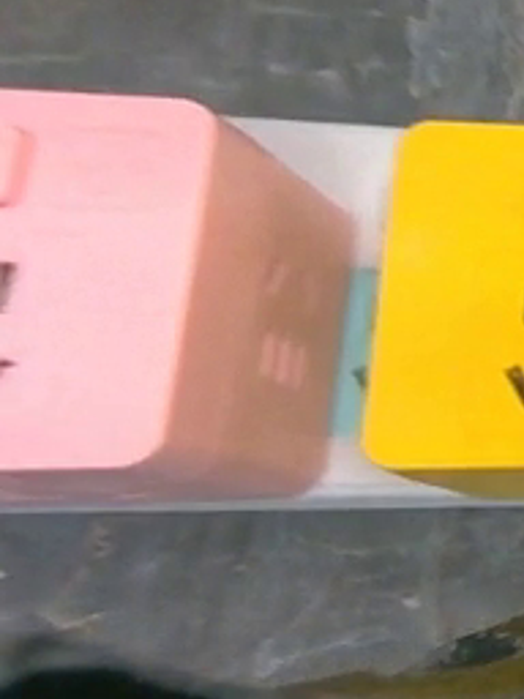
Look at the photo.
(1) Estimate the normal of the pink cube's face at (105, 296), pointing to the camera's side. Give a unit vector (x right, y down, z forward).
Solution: x=-0.37, y=-0.20, z=-0.91
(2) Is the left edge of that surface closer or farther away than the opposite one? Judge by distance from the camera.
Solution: farther away
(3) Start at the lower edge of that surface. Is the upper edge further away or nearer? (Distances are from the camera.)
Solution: further away
